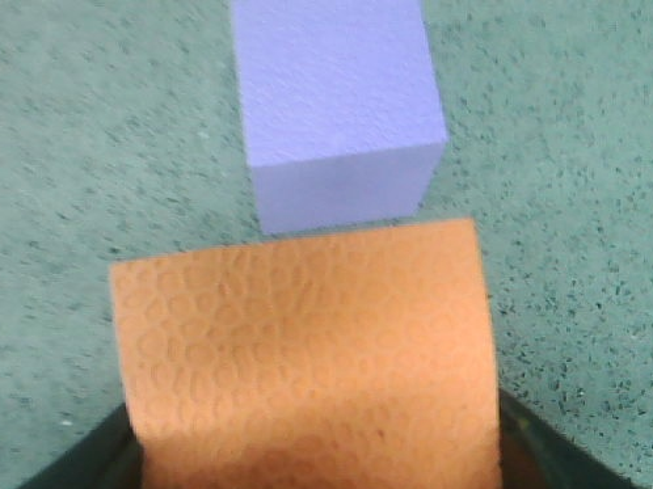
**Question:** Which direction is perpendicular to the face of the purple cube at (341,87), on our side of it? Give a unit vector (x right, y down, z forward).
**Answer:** (0.02, -0.34, -0.94)

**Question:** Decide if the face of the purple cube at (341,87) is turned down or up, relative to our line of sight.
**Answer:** Up.

